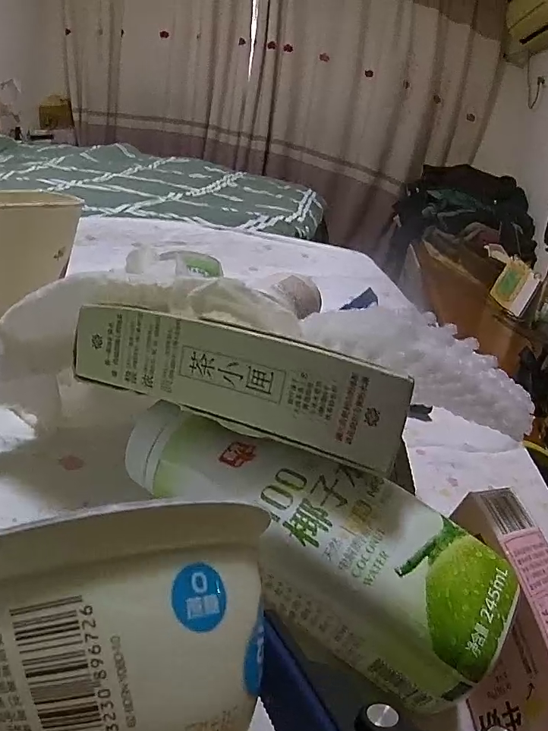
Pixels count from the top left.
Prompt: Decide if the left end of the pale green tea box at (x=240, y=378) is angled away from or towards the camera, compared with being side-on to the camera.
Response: away from the camera

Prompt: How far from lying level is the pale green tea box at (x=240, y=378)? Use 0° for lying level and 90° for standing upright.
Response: 9 degrees

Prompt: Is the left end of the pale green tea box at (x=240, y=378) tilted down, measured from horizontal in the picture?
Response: no

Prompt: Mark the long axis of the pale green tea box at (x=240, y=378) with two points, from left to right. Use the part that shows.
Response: (x=72, y=336) and (x=402, y=434)

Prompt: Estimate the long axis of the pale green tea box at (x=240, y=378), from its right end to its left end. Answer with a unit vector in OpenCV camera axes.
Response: x=-0.95, y=-0.26, z=0.19

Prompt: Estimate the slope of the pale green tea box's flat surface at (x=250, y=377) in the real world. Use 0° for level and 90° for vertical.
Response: 70 degrees

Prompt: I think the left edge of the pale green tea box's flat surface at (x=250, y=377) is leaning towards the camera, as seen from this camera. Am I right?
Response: no

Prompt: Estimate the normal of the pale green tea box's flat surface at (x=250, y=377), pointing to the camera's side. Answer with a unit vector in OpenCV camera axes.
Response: x=-0.22, y=0.09, z=-0.97

